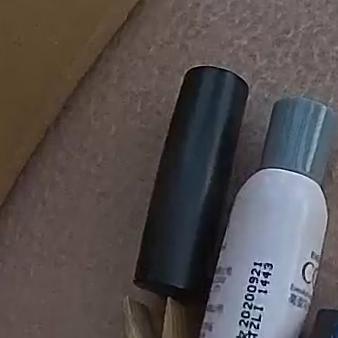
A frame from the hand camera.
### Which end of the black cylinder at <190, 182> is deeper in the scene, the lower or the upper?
upper

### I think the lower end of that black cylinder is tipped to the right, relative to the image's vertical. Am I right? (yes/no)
no

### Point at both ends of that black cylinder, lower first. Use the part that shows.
<168, 297> and <218, 68>

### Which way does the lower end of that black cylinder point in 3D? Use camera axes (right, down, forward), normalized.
(-0.23, 0.93, -0.30)

